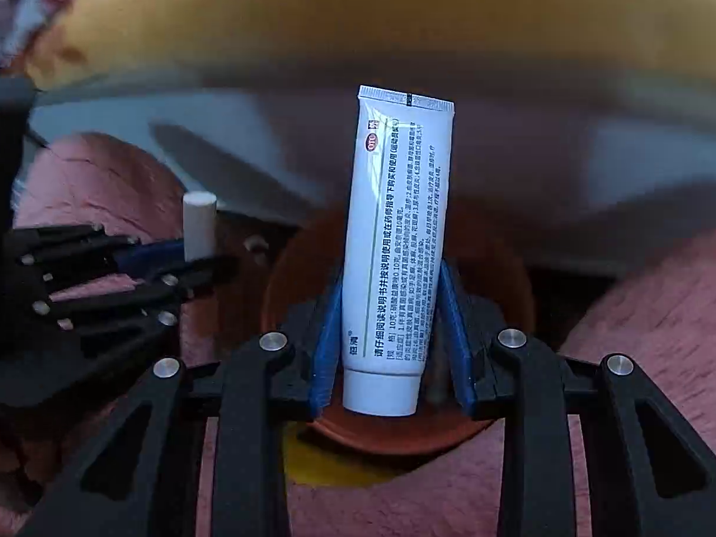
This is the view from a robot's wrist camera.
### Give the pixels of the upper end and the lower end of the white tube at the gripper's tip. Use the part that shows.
x=405, y=89 and x=379, y=415

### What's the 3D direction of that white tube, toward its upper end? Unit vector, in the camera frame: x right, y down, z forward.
[0.09, -0.99, -0.07]

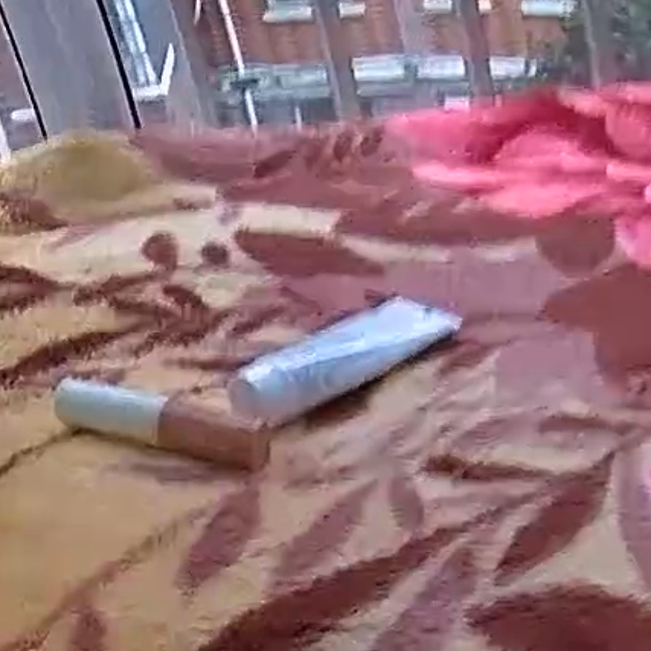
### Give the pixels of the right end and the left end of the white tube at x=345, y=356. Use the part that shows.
x=453, y=304 and x=235, y=408

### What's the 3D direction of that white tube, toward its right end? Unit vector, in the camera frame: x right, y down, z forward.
[0.67, -0.30, 0.68]

